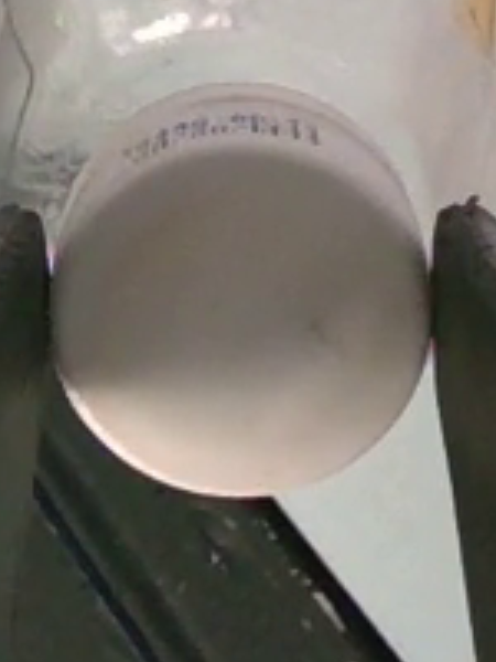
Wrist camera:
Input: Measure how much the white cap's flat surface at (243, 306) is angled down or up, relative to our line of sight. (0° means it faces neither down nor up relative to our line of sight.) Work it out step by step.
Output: Normal (right, down, forward): x=0.01, y=0.50, z=-0.87
Result: 29 degrees down.
